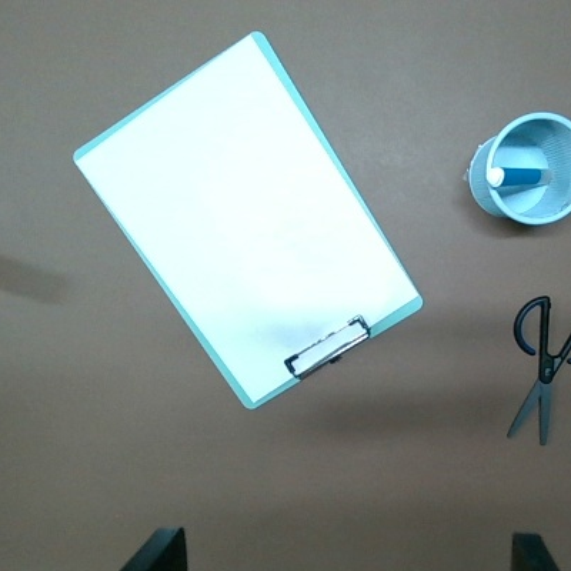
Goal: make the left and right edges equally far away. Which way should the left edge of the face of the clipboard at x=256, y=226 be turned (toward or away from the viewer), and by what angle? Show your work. Normal (right, down, forward): (-0.16, 0.10, -0.98)
Result: turn it toward the viewer by 12°
